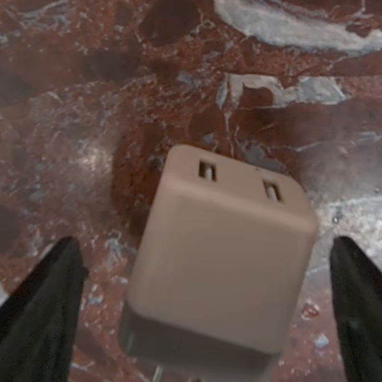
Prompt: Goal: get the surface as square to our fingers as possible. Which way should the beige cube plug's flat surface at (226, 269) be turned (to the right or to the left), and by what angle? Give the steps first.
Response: Normal (right, down, forward): x=-0.02, y=0.48, z=-0.88
Fingers: x=0.02, y=-0.72, z=0.69
Result: 0°

